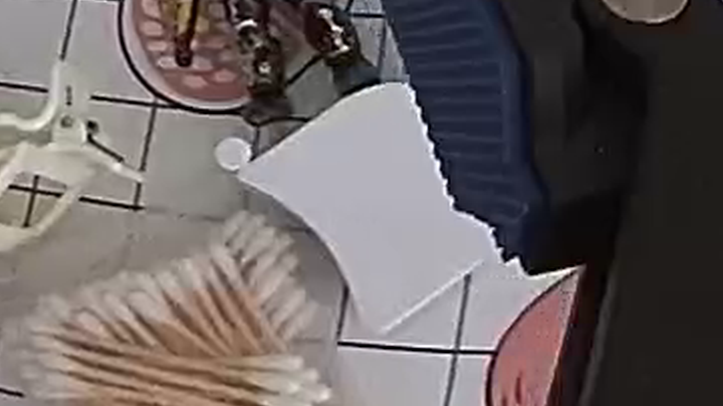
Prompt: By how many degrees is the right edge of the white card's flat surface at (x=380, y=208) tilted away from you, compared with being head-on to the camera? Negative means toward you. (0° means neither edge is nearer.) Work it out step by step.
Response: Normal (right, down, forward): (-0.04, -0.13, -0.99)
Result: -2

